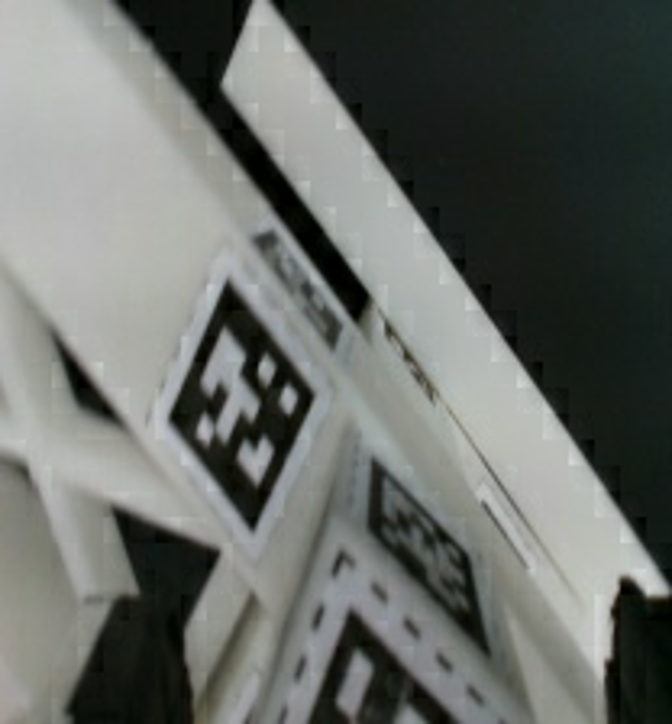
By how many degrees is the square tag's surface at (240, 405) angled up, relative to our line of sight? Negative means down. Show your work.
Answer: Normal (right, down, forward): x=-0.10, y=0.19, z=-0.98
Result: -14
